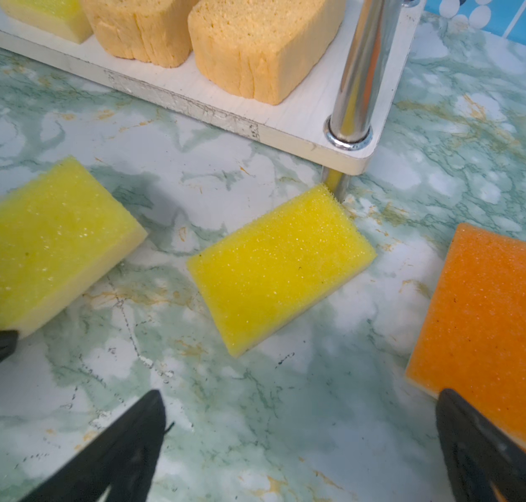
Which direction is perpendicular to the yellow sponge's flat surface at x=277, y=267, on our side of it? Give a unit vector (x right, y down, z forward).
x=-0.08, y=-0.40, z=-0.91
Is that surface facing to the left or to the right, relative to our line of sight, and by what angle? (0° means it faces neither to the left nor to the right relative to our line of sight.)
2° left.
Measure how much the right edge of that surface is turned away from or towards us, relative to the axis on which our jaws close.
2° away.
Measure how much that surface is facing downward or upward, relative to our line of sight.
20° up.
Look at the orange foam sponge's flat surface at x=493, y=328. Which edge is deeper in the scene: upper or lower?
Upper.
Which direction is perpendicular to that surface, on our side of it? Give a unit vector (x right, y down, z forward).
x=-0.31, y=-0.53, z=-0.79
